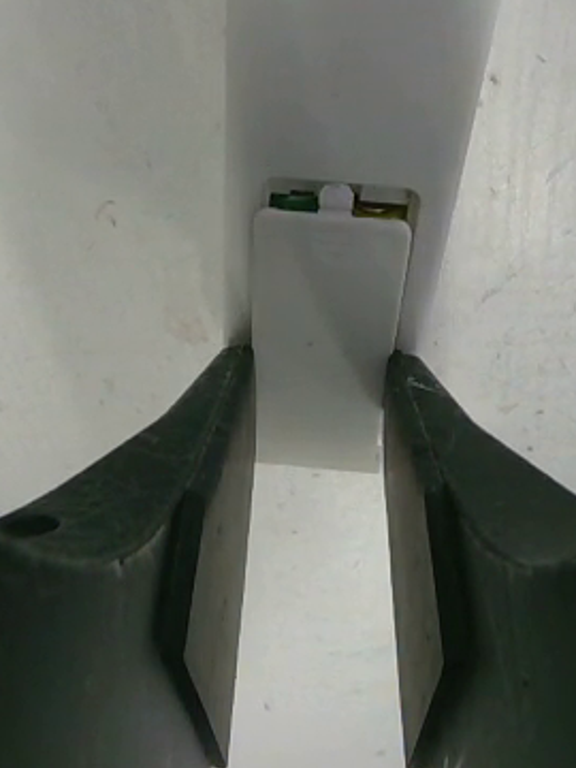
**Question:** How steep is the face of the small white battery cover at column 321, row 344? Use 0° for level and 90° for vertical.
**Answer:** 1°

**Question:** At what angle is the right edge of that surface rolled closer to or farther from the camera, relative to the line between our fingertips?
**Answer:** 2° closer to the camera

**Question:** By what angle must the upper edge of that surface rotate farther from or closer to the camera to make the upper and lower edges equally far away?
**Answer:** Turn it 45° farther from the camera

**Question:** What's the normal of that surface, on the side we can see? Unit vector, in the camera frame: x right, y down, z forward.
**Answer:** (-0.07, 0.74, -0.67)

